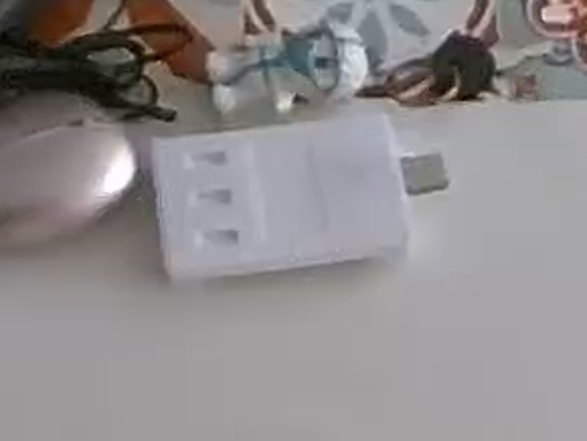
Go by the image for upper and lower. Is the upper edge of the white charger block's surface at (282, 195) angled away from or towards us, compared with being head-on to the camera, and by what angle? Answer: 23 deg away.
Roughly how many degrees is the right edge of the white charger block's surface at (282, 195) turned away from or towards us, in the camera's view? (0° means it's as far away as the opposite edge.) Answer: 2 deg away.
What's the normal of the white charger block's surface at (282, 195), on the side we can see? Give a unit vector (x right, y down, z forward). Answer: (0.03, -0.37, -0.93)
